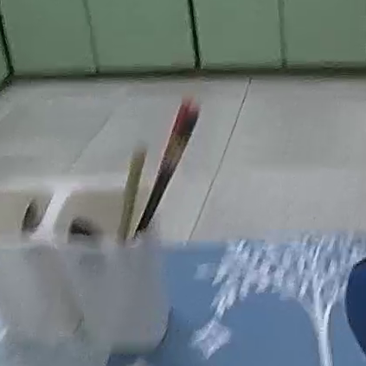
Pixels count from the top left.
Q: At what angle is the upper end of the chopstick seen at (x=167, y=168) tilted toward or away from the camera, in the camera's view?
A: 38° toward the camera
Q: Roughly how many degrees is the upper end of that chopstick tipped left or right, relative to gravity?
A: 24° right
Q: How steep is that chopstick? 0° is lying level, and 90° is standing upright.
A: 64°
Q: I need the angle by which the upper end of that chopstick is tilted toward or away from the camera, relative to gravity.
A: 10° toward the camera
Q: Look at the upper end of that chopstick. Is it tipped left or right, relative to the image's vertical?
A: right
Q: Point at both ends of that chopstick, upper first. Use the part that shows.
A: (x=194, y=100) and (x=139, y=235)
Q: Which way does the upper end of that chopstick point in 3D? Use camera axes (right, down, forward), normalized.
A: [0.32, -0.72, -0.62]
